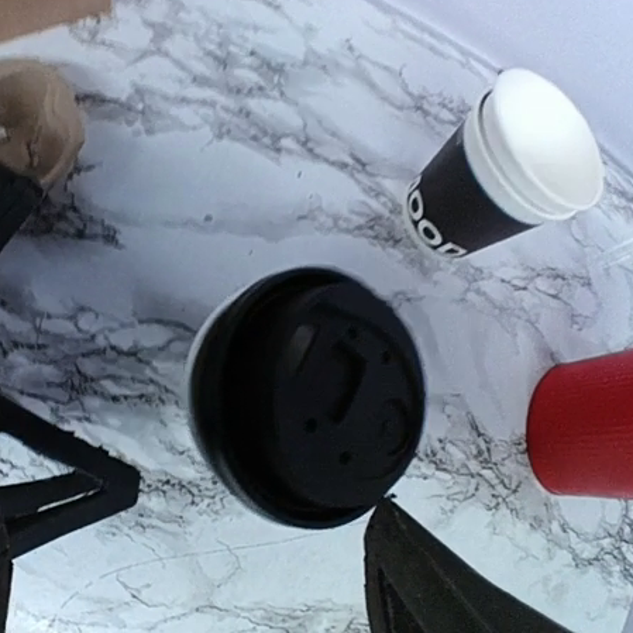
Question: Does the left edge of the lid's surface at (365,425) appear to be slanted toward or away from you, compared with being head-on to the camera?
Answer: toward

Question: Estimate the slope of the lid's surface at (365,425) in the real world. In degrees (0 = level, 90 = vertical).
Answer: 13°

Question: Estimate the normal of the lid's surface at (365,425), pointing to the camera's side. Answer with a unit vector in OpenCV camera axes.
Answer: [0.57, -0.18, -0.80]

